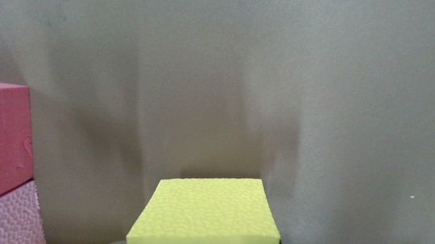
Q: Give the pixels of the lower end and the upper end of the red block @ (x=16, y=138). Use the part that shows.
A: (x=17, y=192) and (x=15, y=84)
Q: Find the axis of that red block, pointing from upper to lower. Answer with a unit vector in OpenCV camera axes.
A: (-0.11, 0.99, 0.12)
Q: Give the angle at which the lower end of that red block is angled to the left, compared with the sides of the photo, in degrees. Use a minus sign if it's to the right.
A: -1
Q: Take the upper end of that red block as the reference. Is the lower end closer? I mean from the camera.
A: No.
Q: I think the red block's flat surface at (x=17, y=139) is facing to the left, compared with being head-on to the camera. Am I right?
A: No.
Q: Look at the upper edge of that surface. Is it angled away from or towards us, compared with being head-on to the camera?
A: Towards us.
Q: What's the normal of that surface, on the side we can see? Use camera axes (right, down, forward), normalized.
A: (0.99, 0.11, -0.05)
